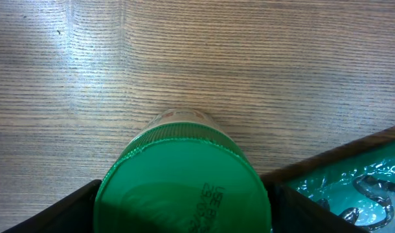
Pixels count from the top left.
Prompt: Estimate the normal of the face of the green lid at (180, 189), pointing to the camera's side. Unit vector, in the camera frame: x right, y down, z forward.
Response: [0.06, 0.13, -0.99]

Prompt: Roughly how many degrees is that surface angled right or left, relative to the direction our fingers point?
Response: 1° right

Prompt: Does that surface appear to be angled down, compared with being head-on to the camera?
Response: yes

